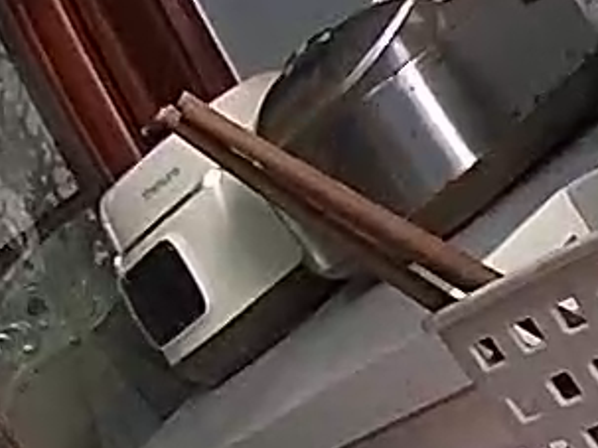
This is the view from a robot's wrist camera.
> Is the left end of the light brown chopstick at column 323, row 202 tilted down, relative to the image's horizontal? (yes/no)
No
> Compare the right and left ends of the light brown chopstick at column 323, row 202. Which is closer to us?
Left
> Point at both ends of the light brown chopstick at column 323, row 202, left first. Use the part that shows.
column 165, row 102 and column 486, row 301
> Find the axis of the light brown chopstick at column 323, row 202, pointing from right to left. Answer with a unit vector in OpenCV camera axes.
(-0.85, -0.49, -0.20)
